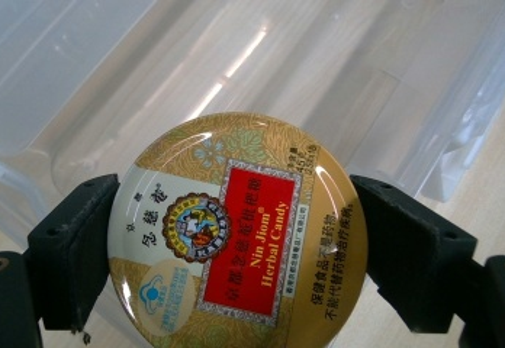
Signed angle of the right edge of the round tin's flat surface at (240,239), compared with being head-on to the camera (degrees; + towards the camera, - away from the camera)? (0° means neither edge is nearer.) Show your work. Normal (right, down, forward): (0.14, -0.11, -0.98)
Result: -6
